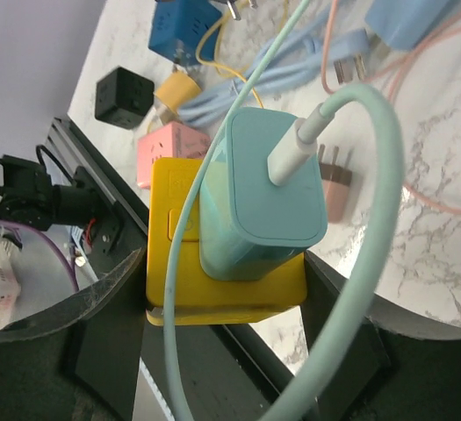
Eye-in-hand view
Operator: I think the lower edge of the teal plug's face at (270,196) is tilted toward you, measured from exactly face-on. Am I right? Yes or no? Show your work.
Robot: Normal (right, down, forward): x=0.25, y=-0.38, z=-0.89
Result: yes
